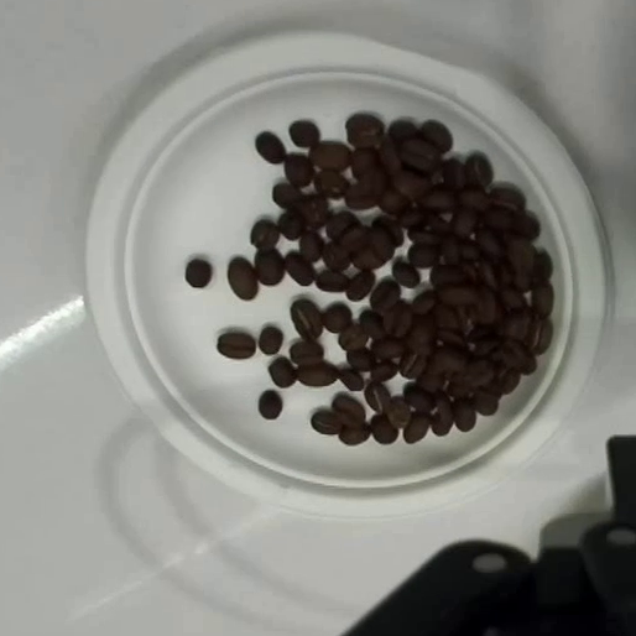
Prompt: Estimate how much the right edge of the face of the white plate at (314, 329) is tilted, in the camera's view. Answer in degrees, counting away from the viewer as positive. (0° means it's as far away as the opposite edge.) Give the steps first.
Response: Normal (right, down, forward): (-0.19, 0.35, -0.92)
Result: -12

